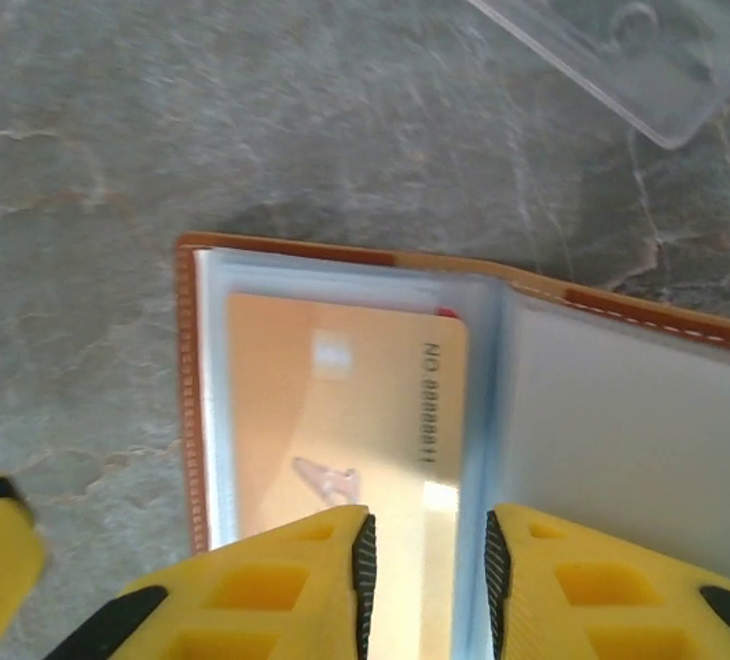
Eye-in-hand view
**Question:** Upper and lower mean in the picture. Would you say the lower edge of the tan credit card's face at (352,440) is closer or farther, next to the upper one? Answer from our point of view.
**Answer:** Farther.

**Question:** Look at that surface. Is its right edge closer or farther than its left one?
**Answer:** Closer.

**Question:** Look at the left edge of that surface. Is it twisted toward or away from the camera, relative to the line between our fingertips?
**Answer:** Away.

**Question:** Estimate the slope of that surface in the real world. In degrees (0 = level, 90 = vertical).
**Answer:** 1°.

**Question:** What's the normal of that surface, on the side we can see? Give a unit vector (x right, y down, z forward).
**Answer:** [-0.45, 0.22, -0.87]

